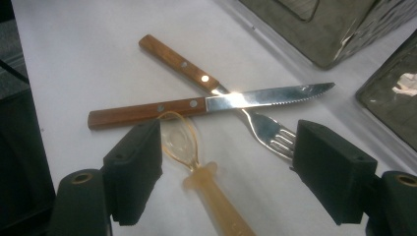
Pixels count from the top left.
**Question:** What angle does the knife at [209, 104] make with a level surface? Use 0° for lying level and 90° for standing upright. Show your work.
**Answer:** Ends: right [334, 88]; left [87, 119]
Axis, left to right (right, down, forward): [0.99, -0.12, 0.01]
Up: [-0.05, -0.46, -0.89]
Result: 0°

